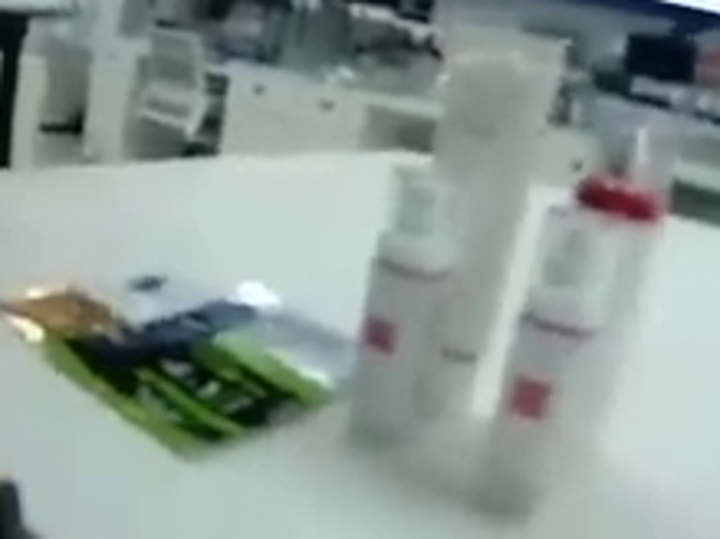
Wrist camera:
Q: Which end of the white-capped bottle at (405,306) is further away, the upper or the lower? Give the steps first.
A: Ends: upper (430,167); lower (379,444)
Axis, lower to upper (right, down, forward): (0.16, -0.96, -0.24)
Result: lower
